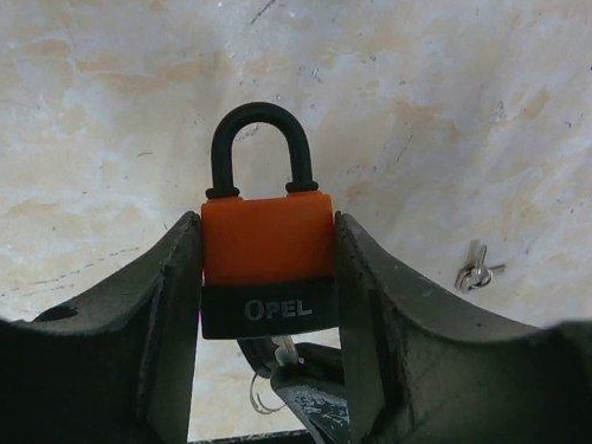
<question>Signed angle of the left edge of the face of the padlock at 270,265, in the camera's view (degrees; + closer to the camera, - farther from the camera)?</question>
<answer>5</answer>
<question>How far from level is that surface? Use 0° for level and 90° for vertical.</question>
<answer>37 degrees</answer>
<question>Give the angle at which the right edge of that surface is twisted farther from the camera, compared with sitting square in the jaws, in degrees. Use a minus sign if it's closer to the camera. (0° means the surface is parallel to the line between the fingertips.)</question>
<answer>6</answer>
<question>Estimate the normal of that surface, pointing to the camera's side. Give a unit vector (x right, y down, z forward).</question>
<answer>(0.14, 0.03, -0.99)</answer>
